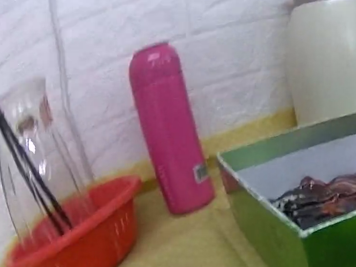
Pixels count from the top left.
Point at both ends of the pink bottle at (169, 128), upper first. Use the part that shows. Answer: (151, 45) and (194, 209)
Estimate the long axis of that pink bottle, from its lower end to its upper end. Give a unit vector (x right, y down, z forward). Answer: [-0.31, -0.95, -0.05]
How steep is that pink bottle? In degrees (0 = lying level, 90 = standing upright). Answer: 86°
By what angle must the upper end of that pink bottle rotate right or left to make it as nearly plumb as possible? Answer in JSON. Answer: {"turn": "none", "degrees": 0}
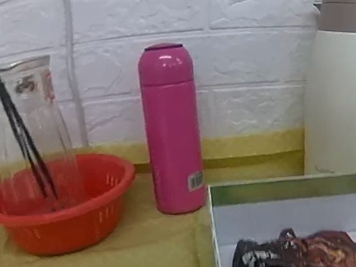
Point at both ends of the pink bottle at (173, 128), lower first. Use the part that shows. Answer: (182, 213) and (164, 43)
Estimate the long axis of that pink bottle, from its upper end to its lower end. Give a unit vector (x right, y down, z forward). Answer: [0.10, 0.97, 0.24]
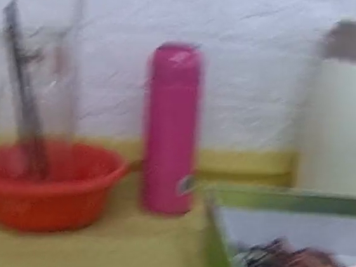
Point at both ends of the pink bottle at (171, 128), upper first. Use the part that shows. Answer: (177, 43) and (165, 214)
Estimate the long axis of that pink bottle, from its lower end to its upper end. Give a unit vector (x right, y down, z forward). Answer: [0.07, -0.98, -0.17]
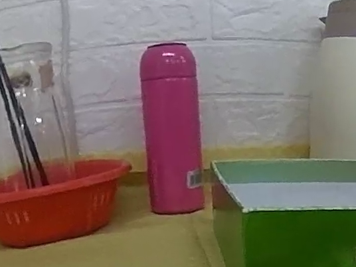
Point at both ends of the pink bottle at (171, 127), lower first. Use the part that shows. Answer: (175, 213) and (169, 43)
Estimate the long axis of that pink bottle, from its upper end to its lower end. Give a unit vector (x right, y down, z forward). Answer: [0.04, 1.00, 0.05]
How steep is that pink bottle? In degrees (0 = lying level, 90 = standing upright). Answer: 87°
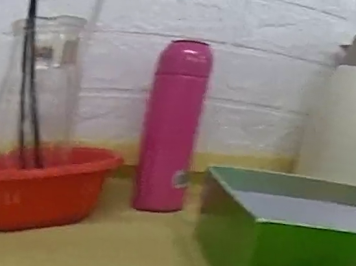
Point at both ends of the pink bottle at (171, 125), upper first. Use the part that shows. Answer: (189, 40) and (158, 211)
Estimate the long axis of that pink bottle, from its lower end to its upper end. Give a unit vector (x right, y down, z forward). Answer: [0.12, -0.99, -0.03]
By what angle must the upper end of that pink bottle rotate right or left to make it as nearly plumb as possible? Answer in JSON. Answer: {"turn": "right", "degrees": 2}
